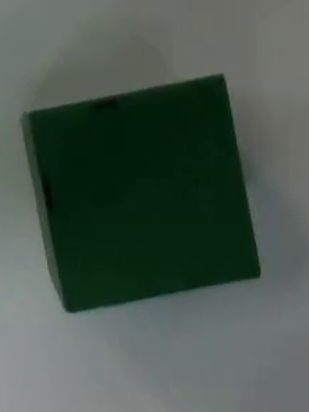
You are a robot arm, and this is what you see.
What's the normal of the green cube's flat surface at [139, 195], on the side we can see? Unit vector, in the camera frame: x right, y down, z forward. x=0.21, y=0.08, z=-0.97
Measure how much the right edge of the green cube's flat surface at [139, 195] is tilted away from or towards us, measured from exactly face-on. Away from us by 11 degrees.
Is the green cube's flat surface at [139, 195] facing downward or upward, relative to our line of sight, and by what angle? Downward by 4 degrees.
